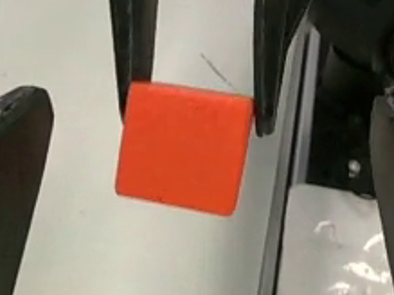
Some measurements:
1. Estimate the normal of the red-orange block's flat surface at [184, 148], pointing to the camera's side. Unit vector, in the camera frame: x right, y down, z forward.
x=-0.14, y=0.11, z=-0.98
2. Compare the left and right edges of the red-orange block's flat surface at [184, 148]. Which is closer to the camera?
The right edge.
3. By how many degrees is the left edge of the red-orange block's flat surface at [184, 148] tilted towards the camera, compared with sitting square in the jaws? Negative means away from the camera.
-5
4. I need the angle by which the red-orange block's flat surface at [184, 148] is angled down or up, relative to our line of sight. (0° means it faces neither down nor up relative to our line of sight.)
Down by 6 deg.
